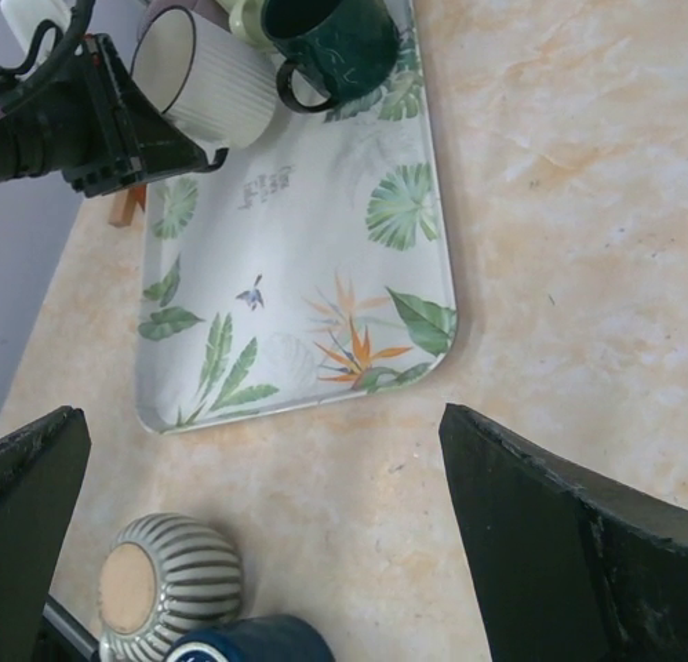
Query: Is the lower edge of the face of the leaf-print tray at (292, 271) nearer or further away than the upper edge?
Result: nearer
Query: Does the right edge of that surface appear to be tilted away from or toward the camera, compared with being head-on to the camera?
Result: toward the camera
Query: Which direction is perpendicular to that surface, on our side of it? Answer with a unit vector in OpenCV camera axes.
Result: x=-0.50, y=-0.28, z=-0.82
